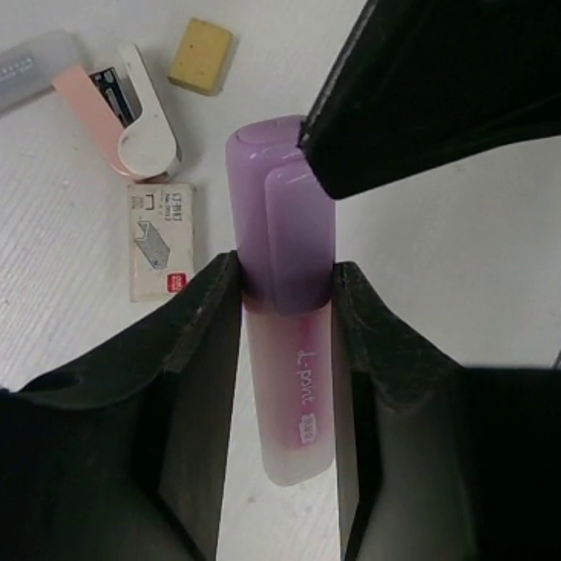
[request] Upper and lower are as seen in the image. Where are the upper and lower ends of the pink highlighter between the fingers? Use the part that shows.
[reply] (270, 118) and (304, 483)
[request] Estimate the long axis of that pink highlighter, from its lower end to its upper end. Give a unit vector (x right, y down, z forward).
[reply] x=-0.08, y=-0.75, z=-0.66
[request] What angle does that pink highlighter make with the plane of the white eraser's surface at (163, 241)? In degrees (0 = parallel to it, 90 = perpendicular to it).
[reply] 39°.
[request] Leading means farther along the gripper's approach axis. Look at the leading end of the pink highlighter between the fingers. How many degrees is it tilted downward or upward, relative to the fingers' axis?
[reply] Upward by 74°.
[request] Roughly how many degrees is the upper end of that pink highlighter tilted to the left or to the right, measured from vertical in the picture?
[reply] To the left by 5°.
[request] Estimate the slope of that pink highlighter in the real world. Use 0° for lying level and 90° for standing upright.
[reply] 40°.
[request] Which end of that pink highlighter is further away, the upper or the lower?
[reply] The lower end.
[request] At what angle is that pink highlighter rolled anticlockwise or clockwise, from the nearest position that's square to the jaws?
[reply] Anticlockwise by 3°.
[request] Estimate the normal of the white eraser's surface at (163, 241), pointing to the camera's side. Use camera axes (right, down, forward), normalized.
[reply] x=0.11, y=0.02, z=-0.99
